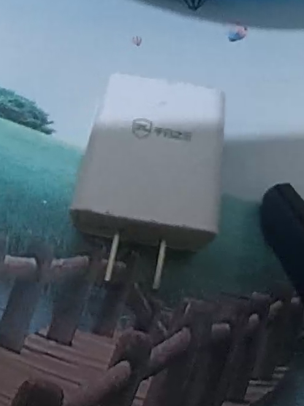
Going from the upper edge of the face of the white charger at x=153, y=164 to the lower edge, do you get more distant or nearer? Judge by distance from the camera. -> Nearer
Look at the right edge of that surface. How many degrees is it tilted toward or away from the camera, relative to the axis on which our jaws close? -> 1 degree toward
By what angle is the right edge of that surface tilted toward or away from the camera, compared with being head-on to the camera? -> 6 degrees away
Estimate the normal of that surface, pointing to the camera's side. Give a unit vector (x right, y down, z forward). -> [0.09, -0.27, -0.96]
